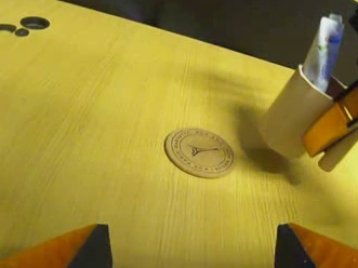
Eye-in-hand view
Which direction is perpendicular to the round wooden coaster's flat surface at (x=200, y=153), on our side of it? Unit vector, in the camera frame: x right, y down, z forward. [0.28, -0.70, -0.65]
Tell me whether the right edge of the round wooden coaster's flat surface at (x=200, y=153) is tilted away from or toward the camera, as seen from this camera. Away from the camera
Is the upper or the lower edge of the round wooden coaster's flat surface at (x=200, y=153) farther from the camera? The upper edge
